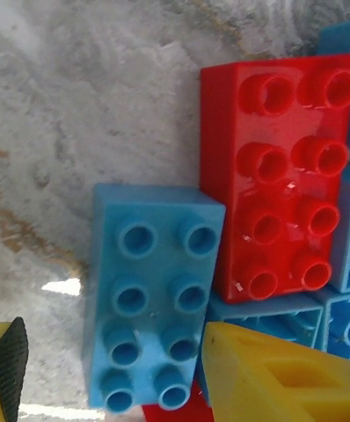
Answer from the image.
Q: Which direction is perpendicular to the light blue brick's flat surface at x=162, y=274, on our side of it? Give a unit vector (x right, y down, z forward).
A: [0.31, 0.28, -0.91]
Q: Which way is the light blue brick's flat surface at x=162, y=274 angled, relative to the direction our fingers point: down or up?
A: up
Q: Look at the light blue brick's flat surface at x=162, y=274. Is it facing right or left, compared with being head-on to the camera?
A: right
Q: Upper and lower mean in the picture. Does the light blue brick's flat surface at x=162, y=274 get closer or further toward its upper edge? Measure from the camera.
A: closer
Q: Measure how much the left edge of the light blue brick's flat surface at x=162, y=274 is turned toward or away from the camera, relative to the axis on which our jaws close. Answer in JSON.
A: {"direction": "toward", "degrees": 8}
